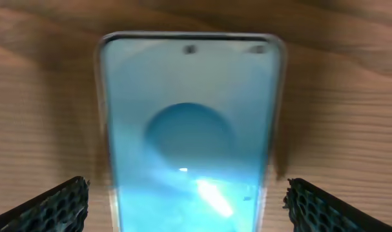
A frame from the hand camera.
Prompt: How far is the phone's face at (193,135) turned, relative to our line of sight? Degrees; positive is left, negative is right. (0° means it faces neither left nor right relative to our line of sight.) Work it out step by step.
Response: Normal (right, down, forward): [0.04, 0.30, -0.95]
Result: -2

